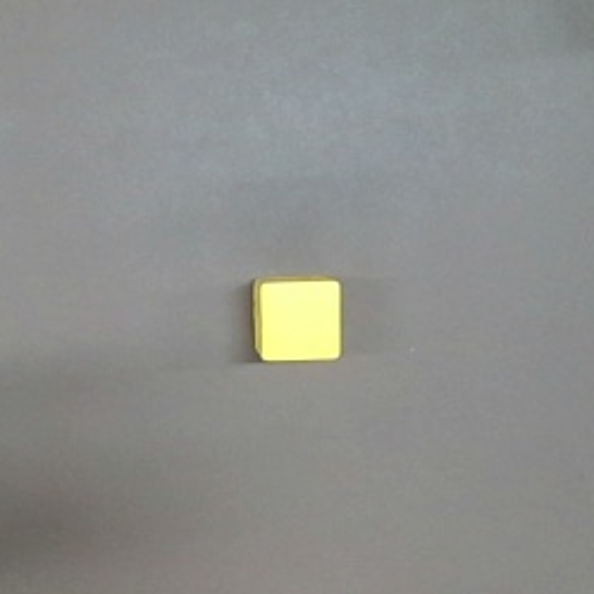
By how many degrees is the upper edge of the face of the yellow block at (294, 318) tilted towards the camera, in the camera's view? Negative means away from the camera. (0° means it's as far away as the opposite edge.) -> 4
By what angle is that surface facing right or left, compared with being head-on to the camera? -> 7° right
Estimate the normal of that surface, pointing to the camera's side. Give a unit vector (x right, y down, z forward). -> [0.12, 0.05, -0.99]
